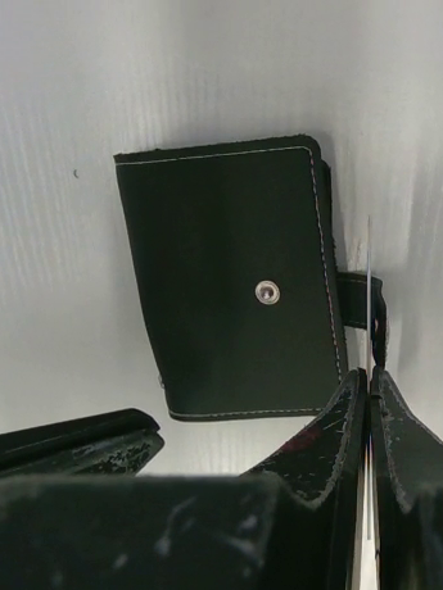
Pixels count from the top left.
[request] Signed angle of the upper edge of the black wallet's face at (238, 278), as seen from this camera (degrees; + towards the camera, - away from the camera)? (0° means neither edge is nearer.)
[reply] 19
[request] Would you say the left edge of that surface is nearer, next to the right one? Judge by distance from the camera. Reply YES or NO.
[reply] NO
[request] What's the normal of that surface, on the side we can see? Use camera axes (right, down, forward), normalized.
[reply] x=-0.39, y=0.33, z=-0.86
